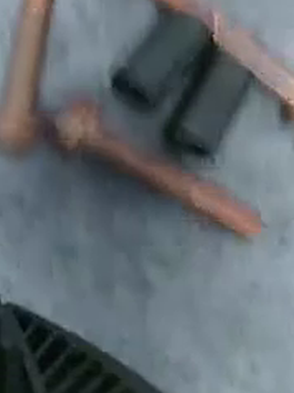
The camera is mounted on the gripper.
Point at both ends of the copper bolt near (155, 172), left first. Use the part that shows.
(54, 117) and (261, 228)
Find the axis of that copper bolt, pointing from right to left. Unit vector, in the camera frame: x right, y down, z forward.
[-0.85, -0.45, -0.28]
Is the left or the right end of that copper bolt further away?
right
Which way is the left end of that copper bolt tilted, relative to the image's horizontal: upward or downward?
up
